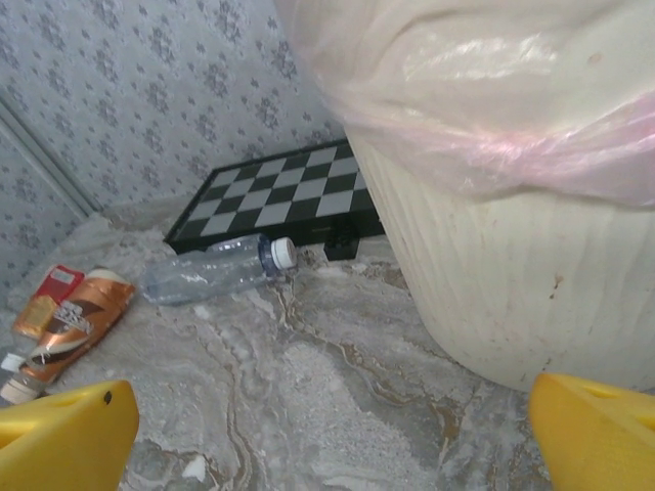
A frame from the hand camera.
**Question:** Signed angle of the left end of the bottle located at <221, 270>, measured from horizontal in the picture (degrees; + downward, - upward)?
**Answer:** 14

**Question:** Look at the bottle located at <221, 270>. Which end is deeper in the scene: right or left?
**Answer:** the left end

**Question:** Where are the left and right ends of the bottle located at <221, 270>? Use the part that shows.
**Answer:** <140, 290> and <295, 251>

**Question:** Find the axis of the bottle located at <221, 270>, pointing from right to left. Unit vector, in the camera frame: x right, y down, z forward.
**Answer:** x=-0.95, y=0.23, z=0.20

